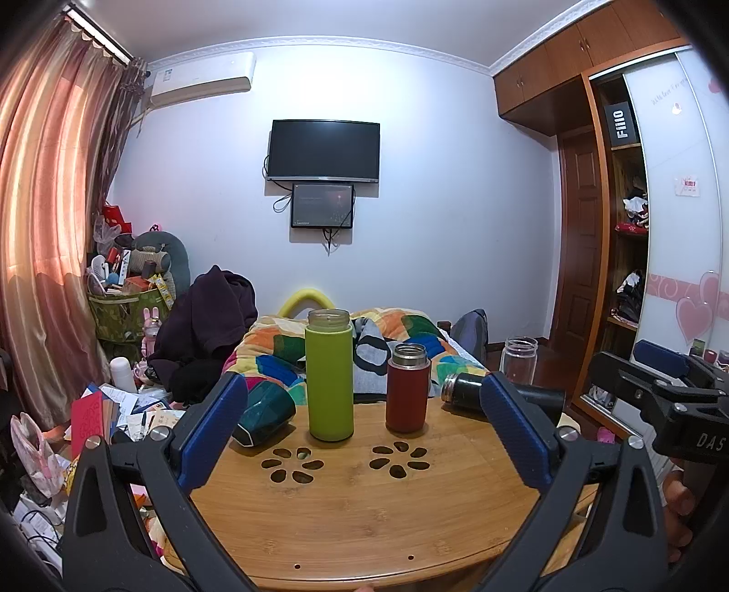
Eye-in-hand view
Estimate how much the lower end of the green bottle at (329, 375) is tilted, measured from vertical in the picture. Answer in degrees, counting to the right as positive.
0
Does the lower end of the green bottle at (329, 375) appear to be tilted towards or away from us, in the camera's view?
away
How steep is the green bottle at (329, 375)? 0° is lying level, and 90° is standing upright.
88°
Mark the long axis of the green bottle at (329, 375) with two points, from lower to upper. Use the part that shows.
(329, 441) and (330, 309)
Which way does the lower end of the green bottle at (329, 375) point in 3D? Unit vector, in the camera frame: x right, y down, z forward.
(-0.04, 0.99, 0.11)
